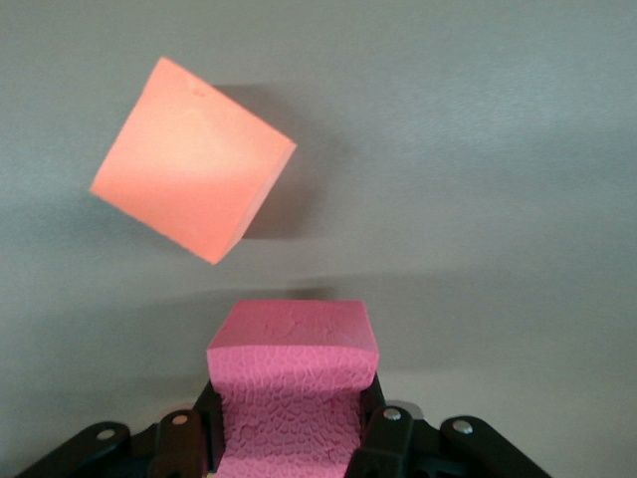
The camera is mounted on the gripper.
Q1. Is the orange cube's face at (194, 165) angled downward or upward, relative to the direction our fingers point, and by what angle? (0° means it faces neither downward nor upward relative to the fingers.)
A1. downward by 5 degrees

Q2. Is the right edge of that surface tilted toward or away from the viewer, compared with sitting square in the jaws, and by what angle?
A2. 0 degrees

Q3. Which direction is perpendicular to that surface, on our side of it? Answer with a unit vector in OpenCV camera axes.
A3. [0.01, 0.19, -0.98]

